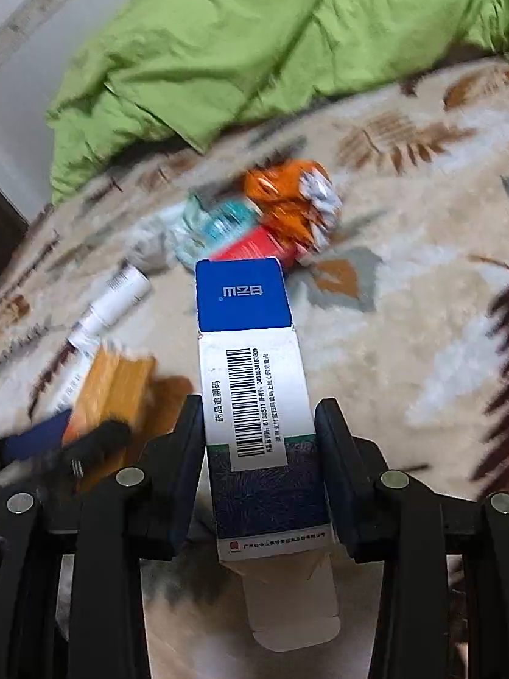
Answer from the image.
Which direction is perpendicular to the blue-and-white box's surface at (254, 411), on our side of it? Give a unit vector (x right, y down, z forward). (0.04, -0.46, -0.89)
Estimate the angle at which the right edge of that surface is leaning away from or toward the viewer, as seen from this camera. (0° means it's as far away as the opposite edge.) Away from the viewer by 3°
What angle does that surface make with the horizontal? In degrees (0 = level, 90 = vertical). 29°
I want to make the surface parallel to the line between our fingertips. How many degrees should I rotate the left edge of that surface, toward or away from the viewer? Turn it away from the viewer by 3°
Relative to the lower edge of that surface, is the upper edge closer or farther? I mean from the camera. Farther
